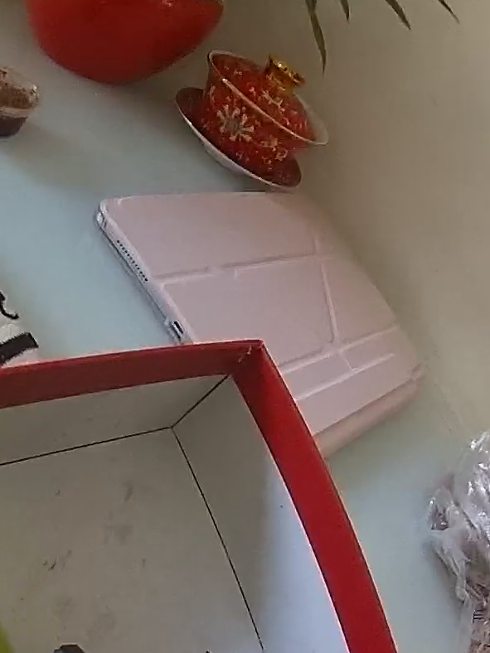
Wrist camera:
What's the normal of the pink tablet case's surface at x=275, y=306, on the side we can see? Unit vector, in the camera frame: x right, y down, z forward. (0.60, -0.56, -0.57)
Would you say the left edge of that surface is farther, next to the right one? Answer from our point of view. No
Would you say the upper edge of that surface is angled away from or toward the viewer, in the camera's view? Away
